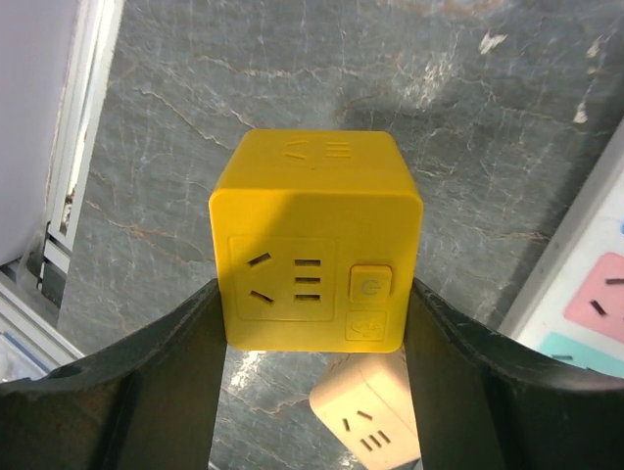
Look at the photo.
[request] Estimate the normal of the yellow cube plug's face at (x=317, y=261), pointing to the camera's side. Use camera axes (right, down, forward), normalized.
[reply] x=-0.02, y=0.48, z=-0.88
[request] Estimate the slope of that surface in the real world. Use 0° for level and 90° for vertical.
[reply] 24°
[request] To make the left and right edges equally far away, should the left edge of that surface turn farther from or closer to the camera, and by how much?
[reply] 0°
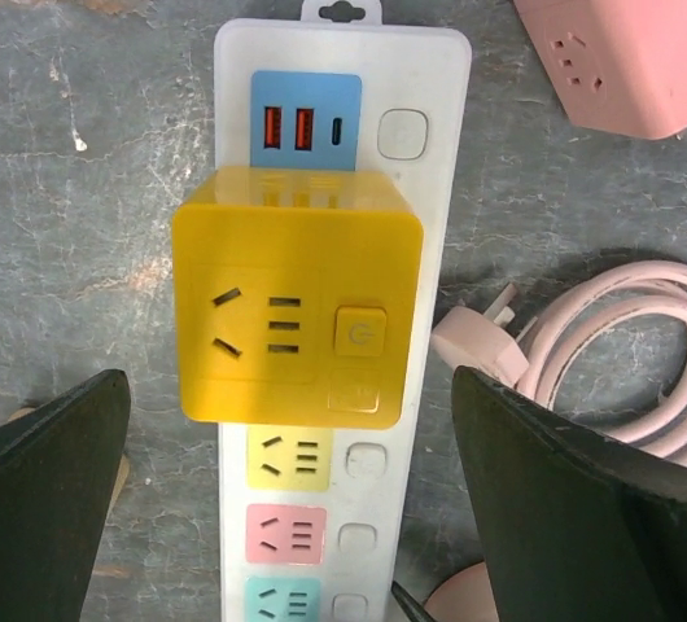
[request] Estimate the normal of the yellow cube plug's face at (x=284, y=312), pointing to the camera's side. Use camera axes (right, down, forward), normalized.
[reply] x=0.05, y=0.38, z=-0.92
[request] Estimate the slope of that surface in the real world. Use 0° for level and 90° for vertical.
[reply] 1°
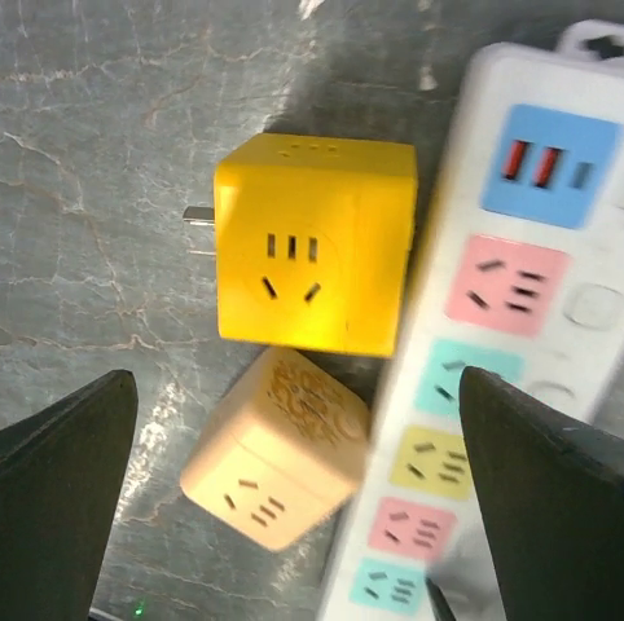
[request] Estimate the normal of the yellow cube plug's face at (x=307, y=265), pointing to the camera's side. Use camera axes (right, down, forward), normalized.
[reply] x=-0.11, y=0.44, z=-0.89
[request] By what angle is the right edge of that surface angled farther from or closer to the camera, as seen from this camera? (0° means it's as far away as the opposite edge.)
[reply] 7° closer to the camera
